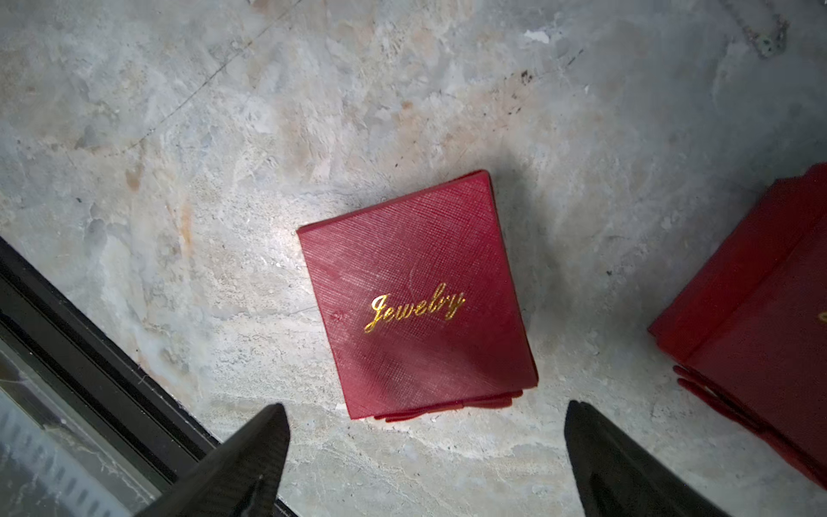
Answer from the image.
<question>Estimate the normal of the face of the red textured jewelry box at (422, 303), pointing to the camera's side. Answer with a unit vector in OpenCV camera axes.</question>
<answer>[-0.17, 0.15, -0.97]</answer>
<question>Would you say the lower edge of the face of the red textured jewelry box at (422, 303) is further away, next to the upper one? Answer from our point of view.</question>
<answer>yes</answer>
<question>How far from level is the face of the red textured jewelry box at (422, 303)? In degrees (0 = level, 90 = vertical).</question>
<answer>1°</answer>
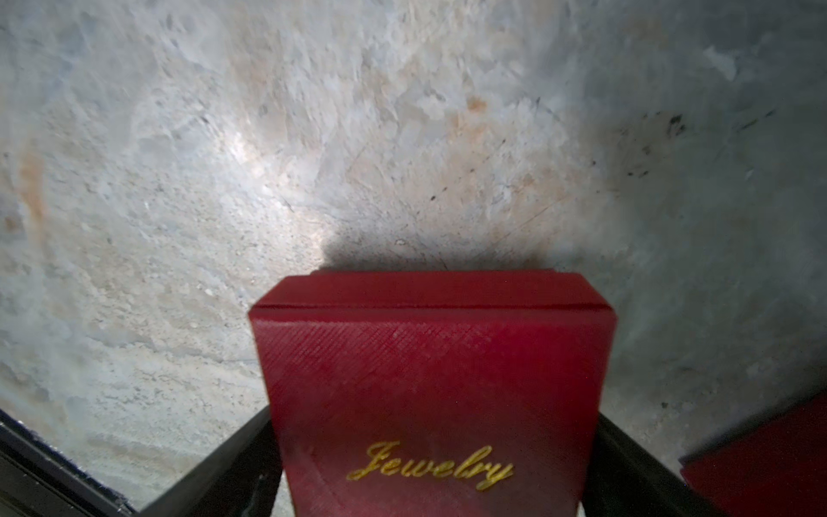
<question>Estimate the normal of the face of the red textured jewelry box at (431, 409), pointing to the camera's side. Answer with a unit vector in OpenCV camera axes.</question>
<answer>[-0.04, 0.30, -0.95]</answer>
